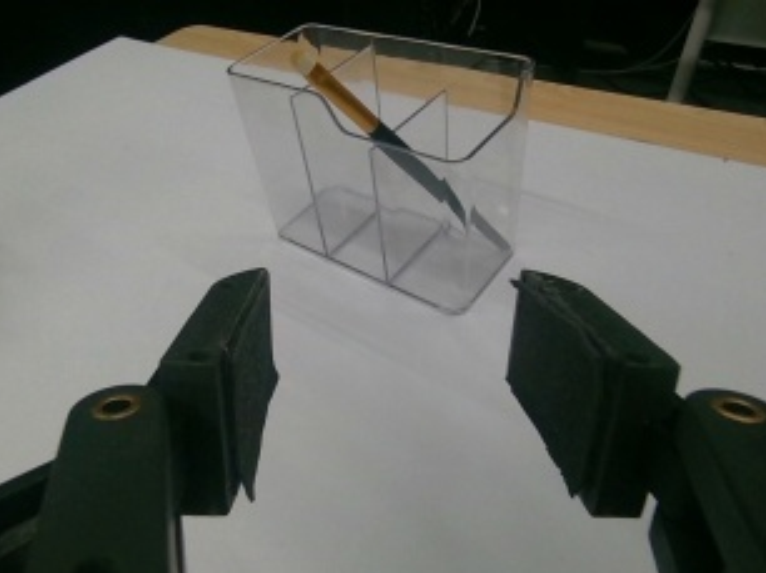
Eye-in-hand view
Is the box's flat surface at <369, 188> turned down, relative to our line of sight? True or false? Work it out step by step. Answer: Normal (right, down, forward): [-0.58, 0.63, -0.52]
Result: True
